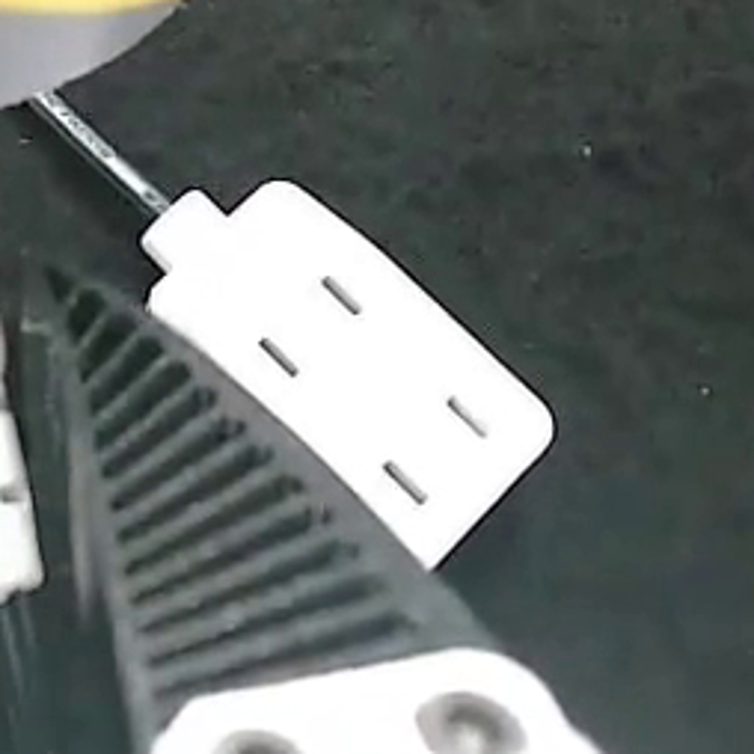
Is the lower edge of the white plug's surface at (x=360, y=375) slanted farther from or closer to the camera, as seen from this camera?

closer

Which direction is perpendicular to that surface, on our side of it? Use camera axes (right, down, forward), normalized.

x=0.19, y=-0.20, z=-0.96

